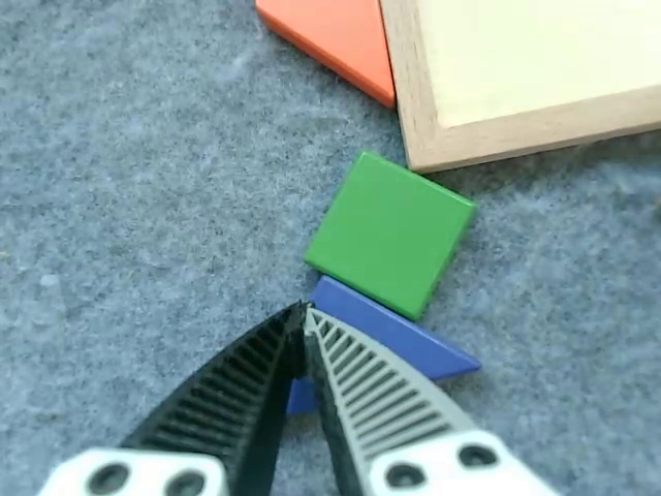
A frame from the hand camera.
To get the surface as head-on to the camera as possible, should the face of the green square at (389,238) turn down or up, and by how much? turn it 6° down
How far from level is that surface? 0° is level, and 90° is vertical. 2°
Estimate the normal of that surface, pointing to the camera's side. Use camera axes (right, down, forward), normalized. [-0.12, -0.08, -0.99]
